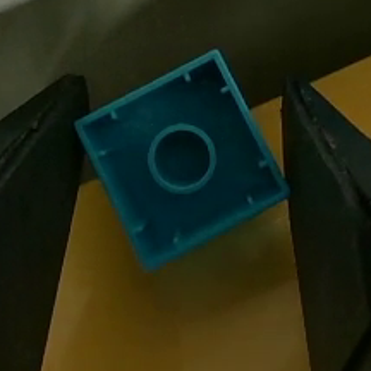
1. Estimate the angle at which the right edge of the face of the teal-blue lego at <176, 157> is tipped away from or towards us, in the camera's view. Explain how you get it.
Normal (right, down, forward): [0.02, 0.06, -1.00]
Result: Away by 1°
